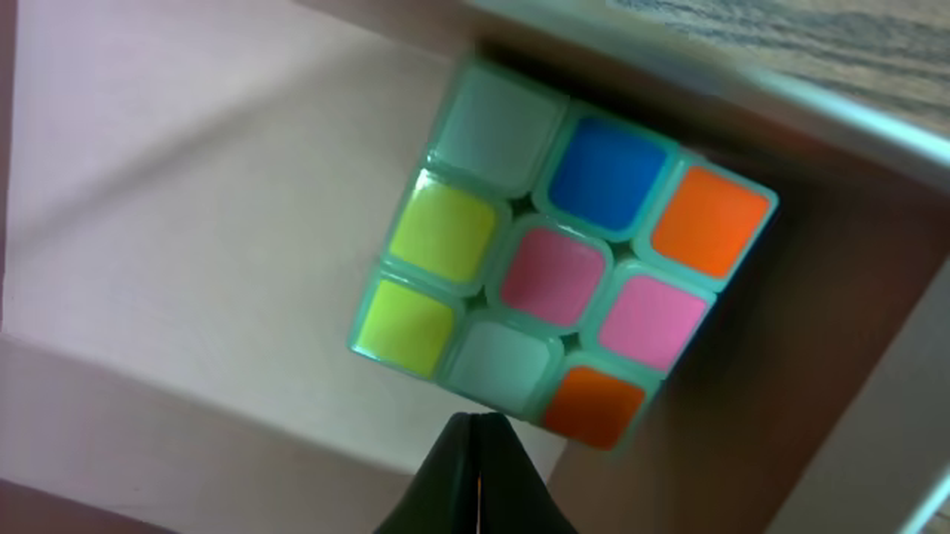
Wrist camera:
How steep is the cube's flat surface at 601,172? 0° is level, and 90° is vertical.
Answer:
1°
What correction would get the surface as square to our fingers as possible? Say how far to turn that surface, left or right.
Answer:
turn it right by 1°
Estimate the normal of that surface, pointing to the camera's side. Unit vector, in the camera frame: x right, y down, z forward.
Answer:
x=-0.01, y=0.27, z=-0.96
